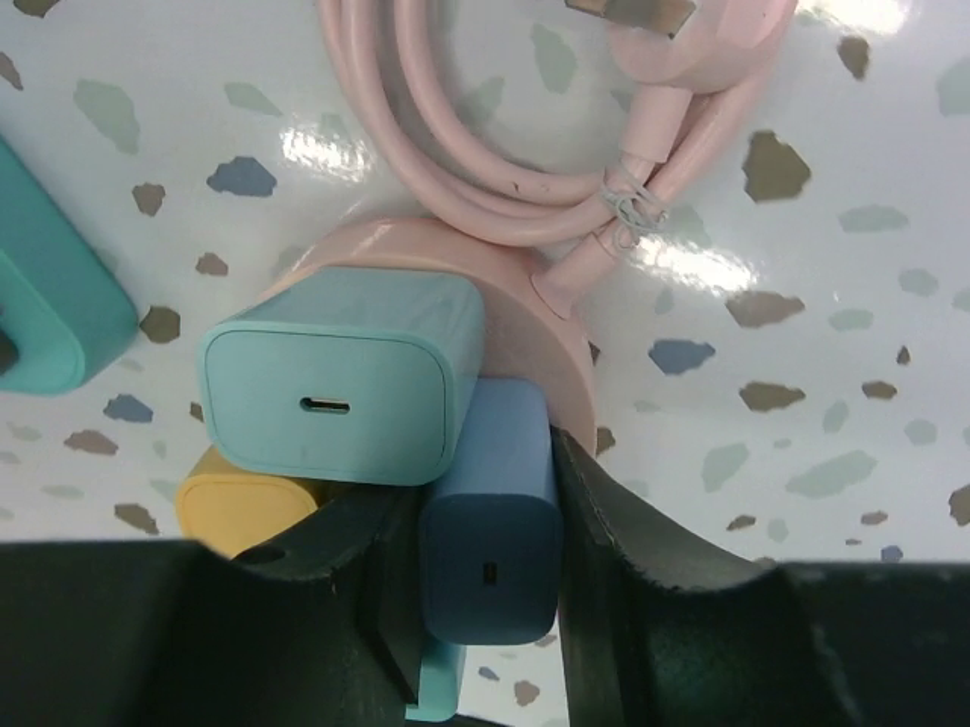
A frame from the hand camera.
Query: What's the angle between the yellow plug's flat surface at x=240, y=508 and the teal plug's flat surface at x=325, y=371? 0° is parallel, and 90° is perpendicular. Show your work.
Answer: Normal (right, down, forward): x=-0.11, y=0.41, z=-0.90
Other normal: x=-0.04, y=0.35, z=-0.93
Result: 6 deg.
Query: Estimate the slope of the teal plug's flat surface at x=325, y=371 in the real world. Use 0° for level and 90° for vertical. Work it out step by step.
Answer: Normal (right, down, forward): x=-0.04, y=0.35, z=-0.93
Up: x=-0.11, y=0.50, z=-0.86
Result: 11 deg.
